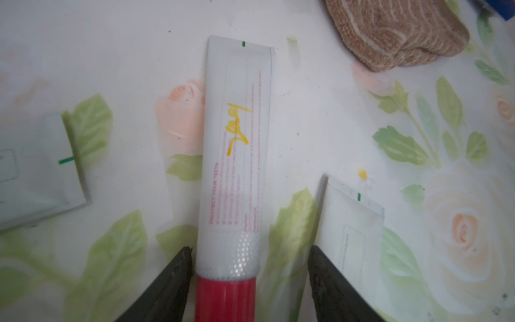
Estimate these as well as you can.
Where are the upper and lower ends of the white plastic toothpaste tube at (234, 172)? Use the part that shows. (242, 40) and (224, 321)
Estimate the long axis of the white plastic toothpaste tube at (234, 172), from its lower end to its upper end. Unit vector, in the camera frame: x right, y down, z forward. x=0.03, y=-0.96, z=0.27
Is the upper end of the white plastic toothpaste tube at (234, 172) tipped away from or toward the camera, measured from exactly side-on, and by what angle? Away by 18°
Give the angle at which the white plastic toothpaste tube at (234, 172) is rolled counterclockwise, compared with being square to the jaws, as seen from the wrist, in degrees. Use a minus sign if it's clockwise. -3
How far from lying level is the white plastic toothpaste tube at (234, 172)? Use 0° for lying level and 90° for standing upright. 2°
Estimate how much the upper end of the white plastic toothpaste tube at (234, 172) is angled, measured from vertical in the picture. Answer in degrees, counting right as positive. 4
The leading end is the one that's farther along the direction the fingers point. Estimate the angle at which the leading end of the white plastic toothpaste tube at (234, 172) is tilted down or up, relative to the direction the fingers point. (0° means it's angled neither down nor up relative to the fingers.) Up by 47°
